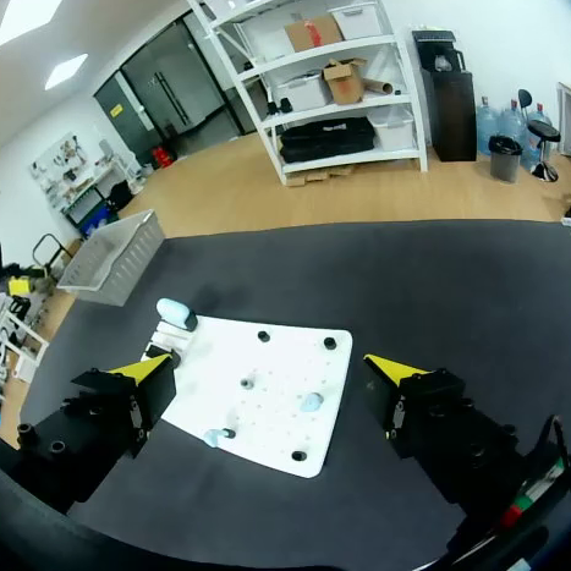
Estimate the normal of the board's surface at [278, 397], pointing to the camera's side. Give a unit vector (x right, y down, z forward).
[-0.33, -0.59, -0.74]
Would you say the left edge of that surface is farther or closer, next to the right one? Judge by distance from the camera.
Farther.
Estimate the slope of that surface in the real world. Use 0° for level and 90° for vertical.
1°.
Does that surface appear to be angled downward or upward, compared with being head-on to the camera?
Up.
